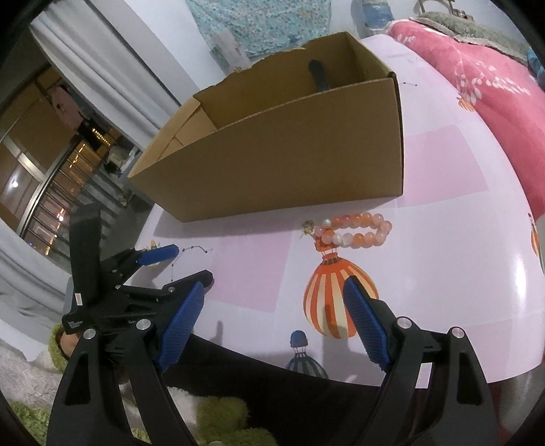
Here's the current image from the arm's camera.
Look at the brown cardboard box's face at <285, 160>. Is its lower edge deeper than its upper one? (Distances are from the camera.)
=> yes
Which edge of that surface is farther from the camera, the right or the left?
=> left
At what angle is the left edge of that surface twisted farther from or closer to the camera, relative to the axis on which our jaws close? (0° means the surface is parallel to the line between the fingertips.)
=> farther by 9 degrees
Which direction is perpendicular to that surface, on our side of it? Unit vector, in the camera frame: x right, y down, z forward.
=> x=-0.16, y=0.88, z=-0.45
